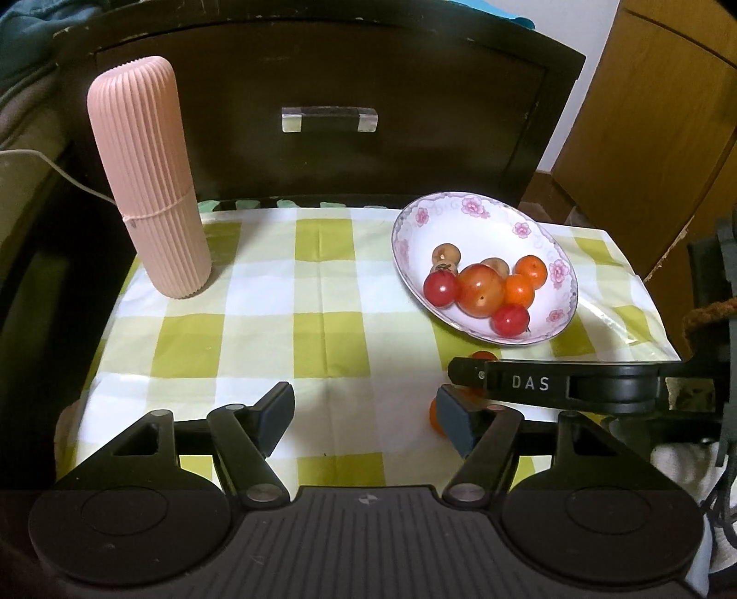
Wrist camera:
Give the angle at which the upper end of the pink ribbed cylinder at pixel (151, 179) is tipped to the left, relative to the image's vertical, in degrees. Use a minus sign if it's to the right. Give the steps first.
Ends: upper (133, 60); lower (185, 297)
Result: 12
